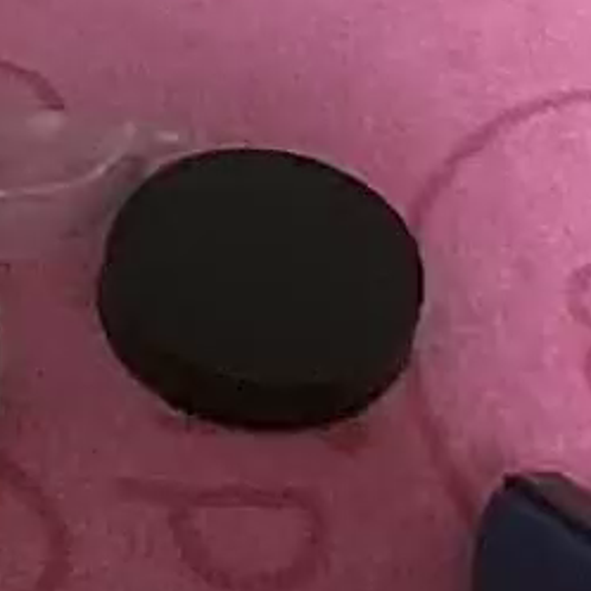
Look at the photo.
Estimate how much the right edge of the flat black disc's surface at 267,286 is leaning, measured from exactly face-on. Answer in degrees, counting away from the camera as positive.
11
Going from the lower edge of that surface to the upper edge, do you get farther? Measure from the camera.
yes
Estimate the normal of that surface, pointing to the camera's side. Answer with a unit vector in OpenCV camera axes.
[0.16, -0.64, -0.75]
